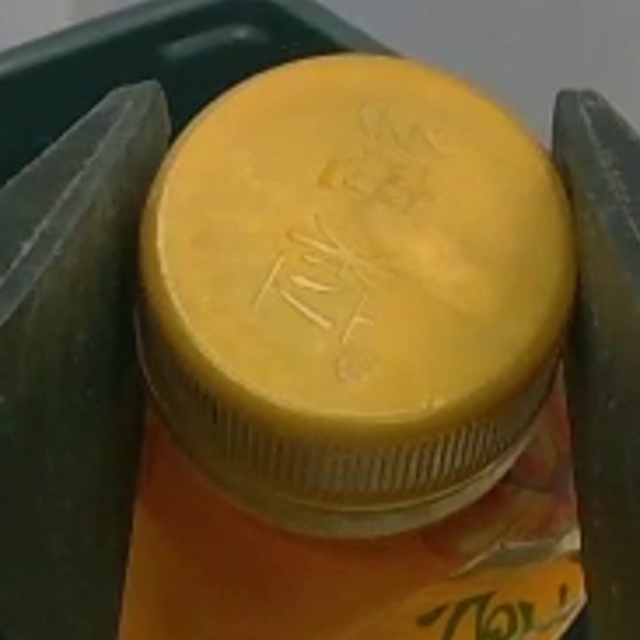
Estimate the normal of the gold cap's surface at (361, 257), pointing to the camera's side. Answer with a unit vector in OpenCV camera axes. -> x=0.04, y=-0.47, z=-0.88
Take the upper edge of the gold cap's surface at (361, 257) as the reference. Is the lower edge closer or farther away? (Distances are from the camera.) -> closer
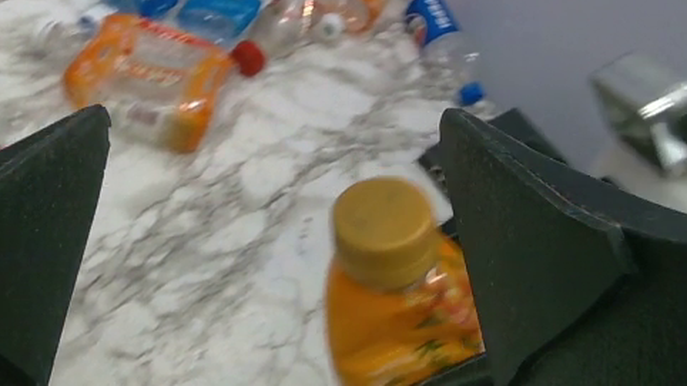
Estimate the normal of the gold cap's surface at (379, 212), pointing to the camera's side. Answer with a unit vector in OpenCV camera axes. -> x=-0.10, y=-0.72, z=-0.69
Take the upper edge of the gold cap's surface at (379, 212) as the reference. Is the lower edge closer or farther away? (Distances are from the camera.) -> closer
